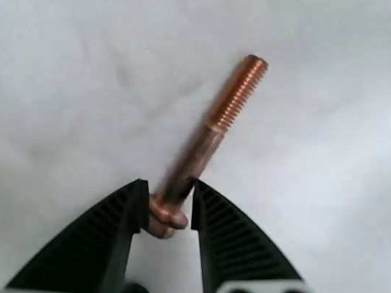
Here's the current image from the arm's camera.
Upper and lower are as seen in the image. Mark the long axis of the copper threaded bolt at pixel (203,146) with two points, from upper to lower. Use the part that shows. (258,57) and (150,233)
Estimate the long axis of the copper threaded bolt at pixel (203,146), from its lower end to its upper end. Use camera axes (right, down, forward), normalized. [0.51, -0.84, -0.19]
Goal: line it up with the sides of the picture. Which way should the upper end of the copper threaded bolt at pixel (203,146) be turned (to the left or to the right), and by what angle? turn it left by 32°
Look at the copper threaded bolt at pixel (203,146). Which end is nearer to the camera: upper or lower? upper
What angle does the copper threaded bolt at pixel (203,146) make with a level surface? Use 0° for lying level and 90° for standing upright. 0°
